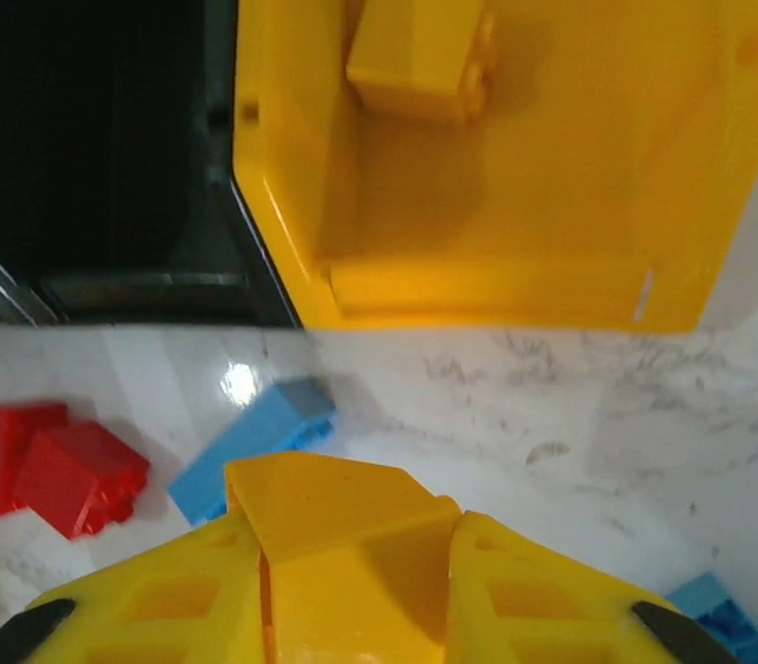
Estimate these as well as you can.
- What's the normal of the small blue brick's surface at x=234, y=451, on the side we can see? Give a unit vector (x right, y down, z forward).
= x=-0.29, y=-0.03, z=-0.96
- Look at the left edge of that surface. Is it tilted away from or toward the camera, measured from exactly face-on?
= away from the camera
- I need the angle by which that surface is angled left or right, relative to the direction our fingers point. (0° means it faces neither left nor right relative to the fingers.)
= 21 deg left
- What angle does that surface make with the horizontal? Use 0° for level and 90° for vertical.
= 2 deg
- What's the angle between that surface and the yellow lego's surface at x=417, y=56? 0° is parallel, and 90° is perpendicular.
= 4 deg
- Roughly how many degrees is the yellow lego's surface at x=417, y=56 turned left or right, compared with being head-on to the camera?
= 11 deg left
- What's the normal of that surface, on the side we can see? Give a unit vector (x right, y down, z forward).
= x=-0.23, y=0.00, z=-0.97
